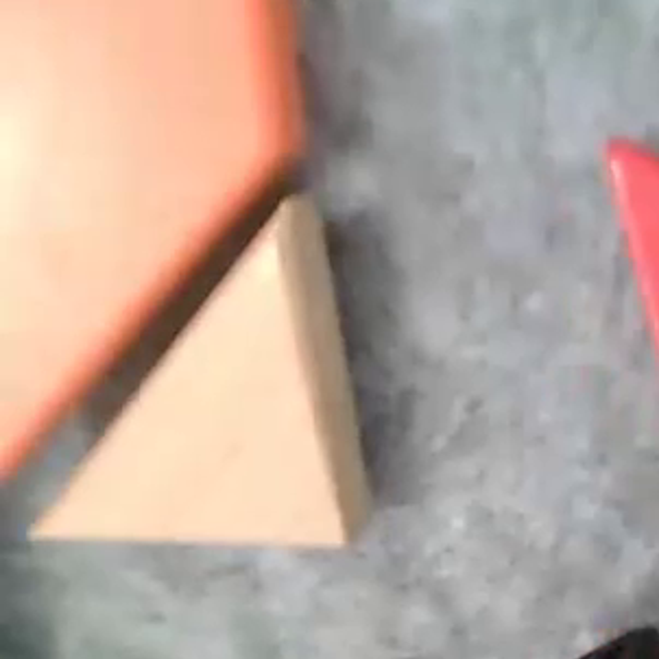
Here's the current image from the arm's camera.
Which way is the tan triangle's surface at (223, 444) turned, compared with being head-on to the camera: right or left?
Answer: Left.
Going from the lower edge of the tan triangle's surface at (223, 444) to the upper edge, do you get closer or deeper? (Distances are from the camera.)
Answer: Closer.
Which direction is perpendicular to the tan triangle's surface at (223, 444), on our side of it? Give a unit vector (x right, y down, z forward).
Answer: (-0.34, 0.31, -0.89)
